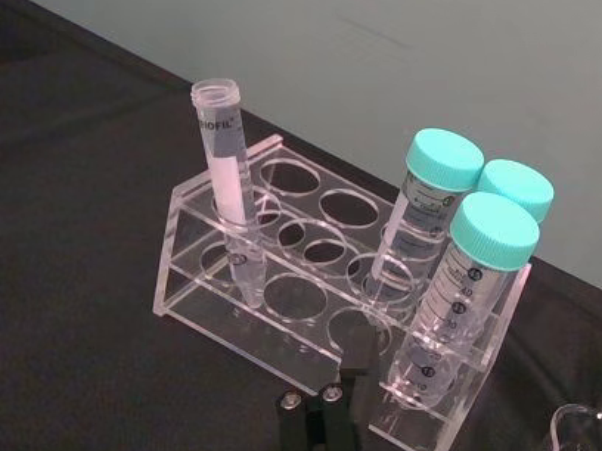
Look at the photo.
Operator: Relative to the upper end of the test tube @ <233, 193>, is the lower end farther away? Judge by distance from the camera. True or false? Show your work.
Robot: Ends: lower <255, 307>; upper <212, 79>
Axis, upper to lower (right, down, forward): [0.11, 0.81, 0.58]
Result: true
